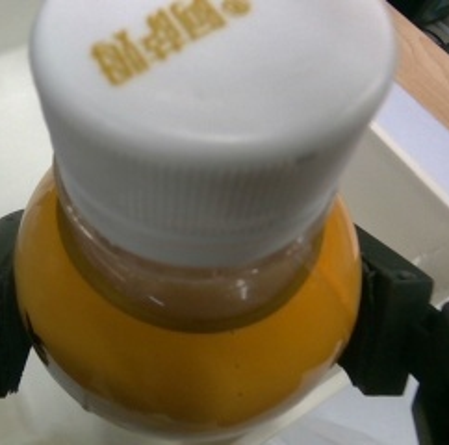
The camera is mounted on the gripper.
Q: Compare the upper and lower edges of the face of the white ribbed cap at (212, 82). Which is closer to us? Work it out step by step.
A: Normal (right, down, forward): x=0.16, y=-0.33, z=-0.93
Result: the lower edge
